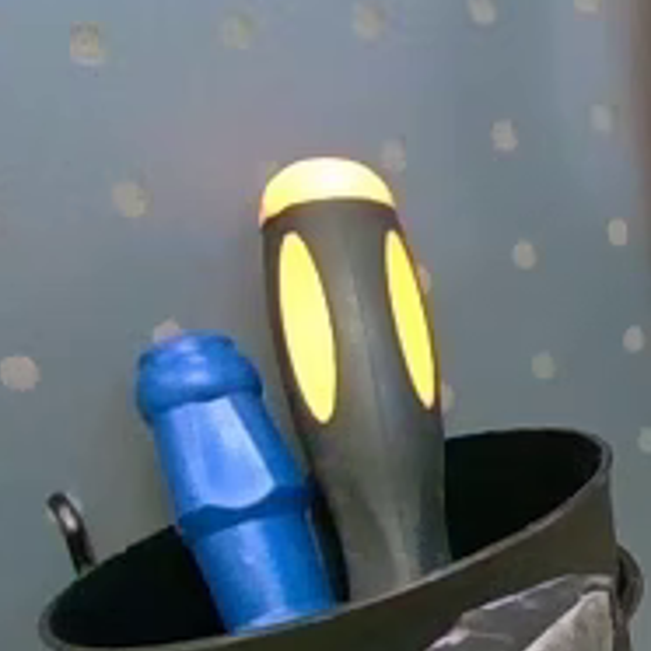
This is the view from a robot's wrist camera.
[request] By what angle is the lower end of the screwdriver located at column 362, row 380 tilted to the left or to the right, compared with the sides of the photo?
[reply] to the right by 12°
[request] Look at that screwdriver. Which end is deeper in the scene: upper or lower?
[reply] the upper end
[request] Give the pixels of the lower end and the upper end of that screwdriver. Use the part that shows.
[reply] column 405, row 591 and column 317, row 158
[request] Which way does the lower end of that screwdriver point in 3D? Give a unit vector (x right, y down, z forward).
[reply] (0.16, 0.95, -0.26)
